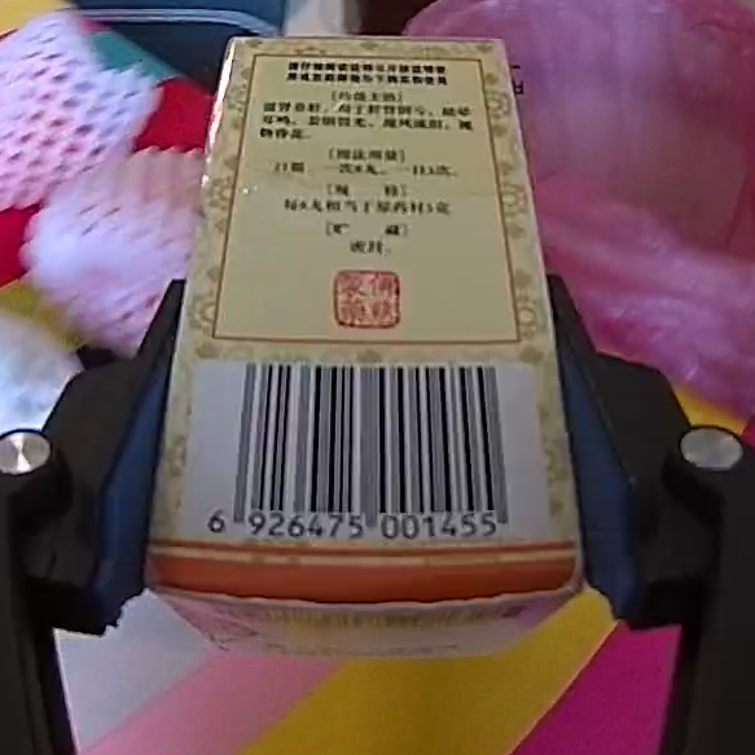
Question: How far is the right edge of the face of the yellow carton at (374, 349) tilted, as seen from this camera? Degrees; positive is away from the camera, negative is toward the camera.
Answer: 2

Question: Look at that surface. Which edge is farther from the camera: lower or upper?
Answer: the upper edge

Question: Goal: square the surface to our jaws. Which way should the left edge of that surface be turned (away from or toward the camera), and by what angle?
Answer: turn it away from the camera by 1 degree

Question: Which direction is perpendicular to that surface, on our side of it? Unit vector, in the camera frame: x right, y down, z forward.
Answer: x=0.03, y=-0.43, z=-0.90

